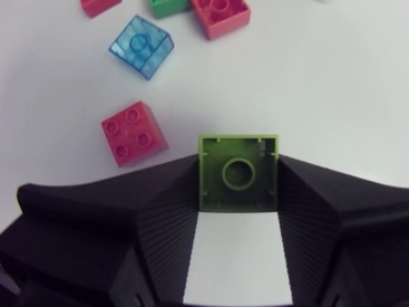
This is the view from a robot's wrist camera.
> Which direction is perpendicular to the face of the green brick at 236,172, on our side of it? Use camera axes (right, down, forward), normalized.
[-0.14, 0.09, -0.99]
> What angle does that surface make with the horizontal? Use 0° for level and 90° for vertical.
7 degrees.
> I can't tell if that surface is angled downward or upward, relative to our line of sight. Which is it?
Downward.
